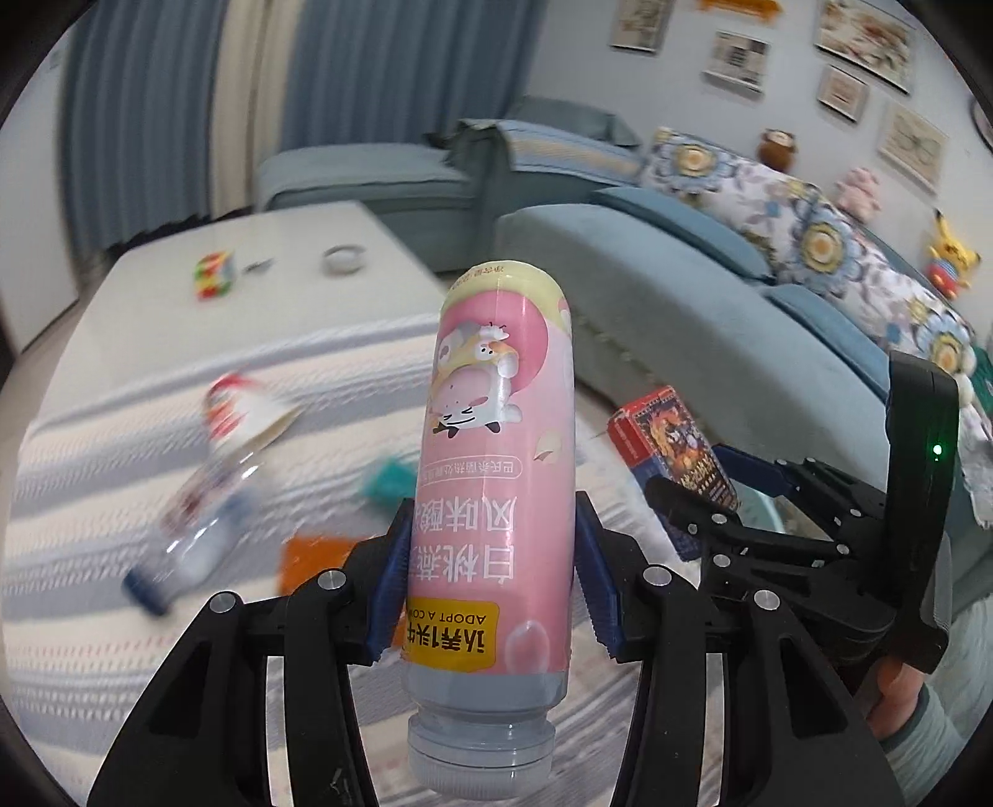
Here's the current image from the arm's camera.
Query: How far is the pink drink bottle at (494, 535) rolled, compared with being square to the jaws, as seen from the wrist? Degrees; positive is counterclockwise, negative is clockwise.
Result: -5
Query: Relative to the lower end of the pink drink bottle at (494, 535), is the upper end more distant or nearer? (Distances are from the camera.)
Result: more distant
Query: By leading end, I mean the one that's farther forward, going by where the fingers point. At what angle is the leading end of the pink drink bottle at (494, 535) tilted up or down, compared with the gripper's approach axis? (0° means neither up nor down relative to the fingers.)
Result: 49° up
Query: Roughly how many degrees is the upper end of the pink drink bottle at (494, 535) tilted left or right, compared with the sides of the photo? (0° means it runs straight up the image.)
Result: 4° right
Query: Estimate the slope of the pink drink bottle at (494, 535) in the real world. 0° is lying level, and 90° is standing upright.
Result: 21°
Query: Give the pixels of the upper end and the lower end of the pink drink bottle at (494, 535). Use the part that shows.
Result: (514, 261) and (473, 799)
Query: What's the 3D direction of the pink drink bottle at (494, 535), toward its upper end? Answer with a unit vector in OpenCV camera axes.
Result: x=0.07, y=-0.89, z=0.45
